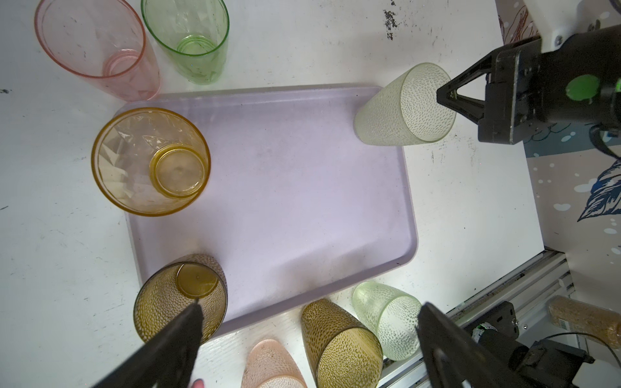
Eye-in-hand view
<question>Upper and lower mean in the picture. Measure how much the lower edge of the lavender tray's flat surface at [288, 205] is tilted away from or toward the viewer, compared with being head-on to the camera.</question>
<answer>Away from the viewer by 2°.</answer>
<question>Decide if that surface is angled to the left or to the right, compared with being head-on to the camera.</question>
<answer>To the right.</answer>
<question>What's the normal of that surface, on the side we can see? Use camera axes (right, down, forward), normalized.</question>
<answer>x=0.32, y=-0.01, z=-0.95</answer>
